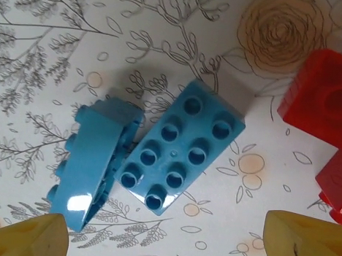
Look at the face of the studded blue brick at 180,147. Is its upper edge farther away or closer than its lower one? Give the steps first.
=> Normal (right, down, forward): [-0.20, 0.25, -0.95]
Result: Closer.
